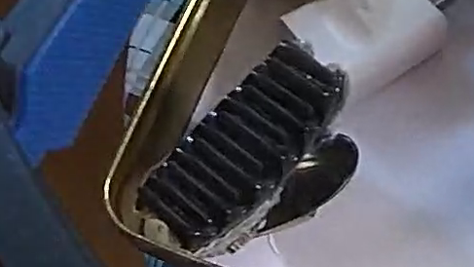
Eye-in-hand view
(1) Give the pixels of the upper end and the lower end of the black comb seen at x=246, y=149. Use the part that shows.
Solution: x=322, y=57 and x=169, y=237
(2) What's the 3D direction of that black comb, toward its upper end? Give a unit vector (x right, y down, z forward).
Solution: x=0.62, y=-0.77, z=0.15
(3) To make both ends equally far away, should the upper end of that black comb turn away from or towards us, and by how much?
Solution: turn it 8° towards us
